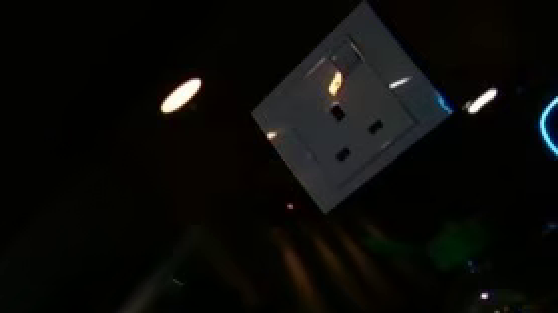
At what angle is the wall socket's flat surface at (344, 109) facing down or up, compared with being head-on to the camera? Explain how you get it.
Normal (right, down, forward): [-0.42, 0.06, -0.91]
Result: 2 deg down
